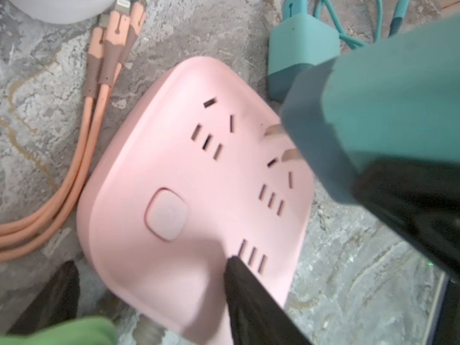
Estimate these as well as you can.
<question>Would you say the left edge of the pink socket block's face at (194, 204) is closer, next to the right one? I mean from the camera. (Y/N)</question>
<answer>Y</answer>
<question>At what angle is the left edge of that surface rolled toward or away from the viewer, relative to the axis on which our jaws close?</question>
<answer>toward by 23°</answer>
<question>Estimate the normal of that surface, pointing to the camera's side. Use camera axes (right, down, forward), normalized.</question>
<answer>x=0.66, y=-0.01, z=-0.75</answer>
